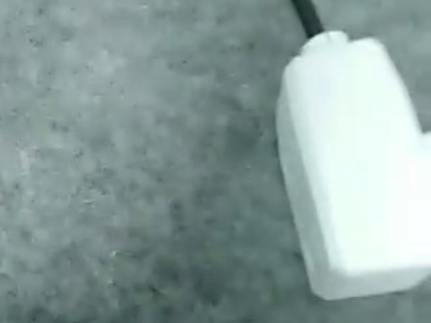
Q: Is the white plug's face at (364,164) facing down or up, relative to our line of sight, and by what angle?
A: up by 22 degrees
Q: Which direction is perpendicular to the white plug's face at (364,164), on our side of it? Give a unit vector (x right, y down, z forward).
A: (-0.04, -0.38, -0.93)
